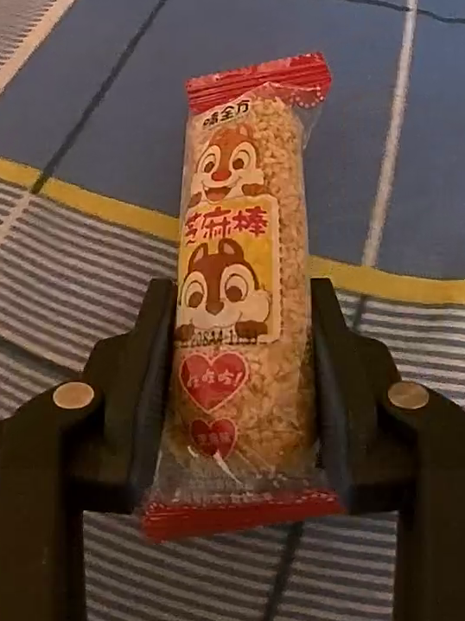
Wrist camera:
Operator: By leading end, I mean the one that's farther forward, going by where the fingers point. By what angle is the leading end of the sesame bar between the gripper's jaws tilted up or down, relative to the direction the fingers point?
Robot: 38° up
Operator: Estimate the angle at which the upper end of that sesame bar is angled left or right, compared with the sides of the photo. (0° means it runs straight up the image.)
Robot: 0°
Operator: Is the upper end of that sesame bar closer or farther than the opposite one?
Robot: farther
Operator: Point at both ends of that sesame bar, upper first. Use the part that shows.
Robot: column 245, row 51 and column 243, row 545
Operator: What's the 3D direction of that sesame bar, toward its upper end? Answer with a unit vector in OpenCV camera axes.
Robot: [0.01, -0.94, 0.34]
